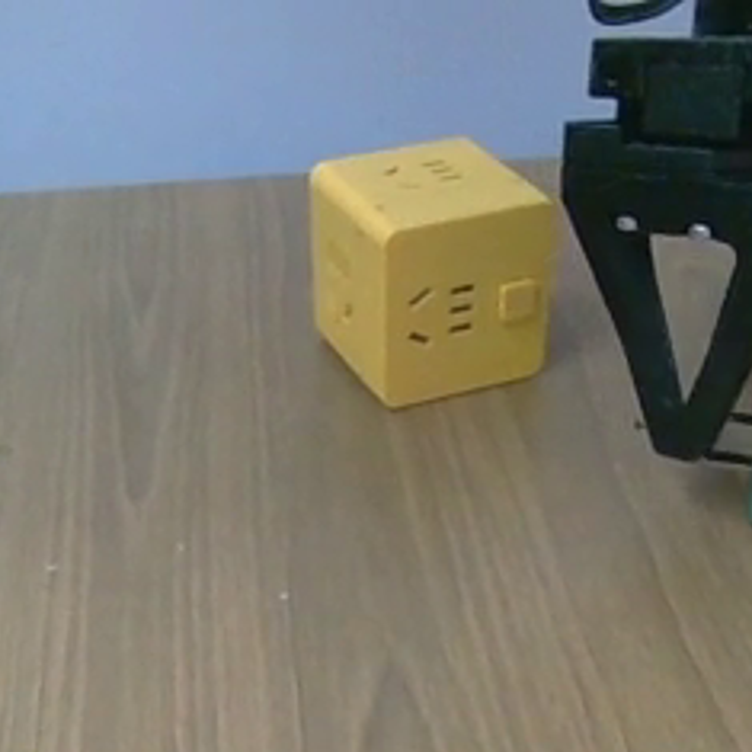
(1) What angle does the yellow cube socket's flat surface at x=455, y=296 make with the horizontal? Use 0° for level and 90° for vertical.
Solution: 89°
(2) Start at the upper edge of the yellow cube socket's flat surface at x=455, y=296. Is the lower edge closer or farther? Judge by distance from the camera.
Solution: farther
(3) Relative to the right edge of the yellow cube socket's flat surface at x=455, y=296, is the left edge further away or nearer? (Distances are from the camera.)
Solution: nearer
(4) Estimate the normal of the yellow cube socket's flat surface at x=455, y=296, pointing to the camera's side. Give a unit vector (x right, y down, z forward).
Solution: x=0.37, y=0.44, z=-0.82
